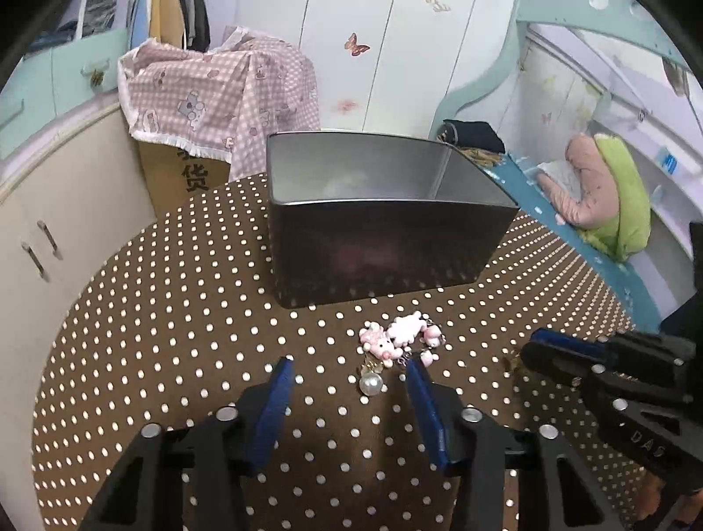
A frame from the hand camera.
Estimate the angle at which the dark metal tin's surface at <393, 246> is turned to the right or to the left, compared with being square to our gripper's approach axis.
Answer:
Right by 19°
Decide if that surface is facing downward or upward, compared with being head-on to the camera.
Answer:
Down
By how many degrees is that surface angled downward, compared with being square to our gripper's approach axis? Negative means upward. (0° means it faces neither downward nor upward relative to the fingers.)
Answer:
38
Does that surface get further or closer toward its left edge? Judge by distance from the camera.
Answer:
Closer
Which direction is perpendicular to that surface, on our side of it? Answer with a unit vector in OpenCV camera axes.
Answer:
[0.27, 0.71, -0.66]
